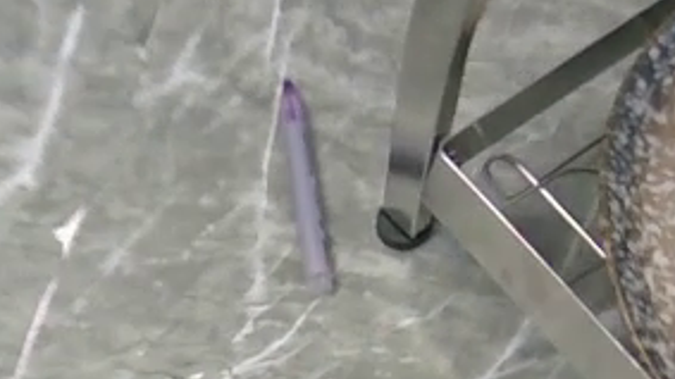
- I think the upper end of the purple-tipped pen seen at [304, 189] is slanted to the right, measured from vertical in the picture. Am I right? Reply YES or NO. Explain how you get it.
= Ends: upper [286, 79]; lower [322, 293]
Result: NO
